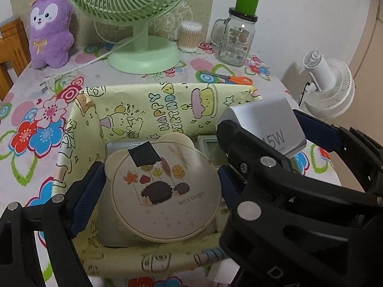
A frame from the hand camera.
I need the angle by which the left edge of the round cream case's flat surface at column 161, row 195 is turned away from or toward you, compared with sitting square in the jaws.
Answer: 1° toward
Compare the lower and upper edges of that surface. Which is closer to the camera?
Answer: lower
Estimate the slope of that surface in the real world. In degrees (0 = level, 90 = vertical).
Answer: 2°
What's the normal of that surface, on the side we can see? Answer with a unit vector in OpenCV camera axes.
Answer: (0.17, -0.57, -0.80)
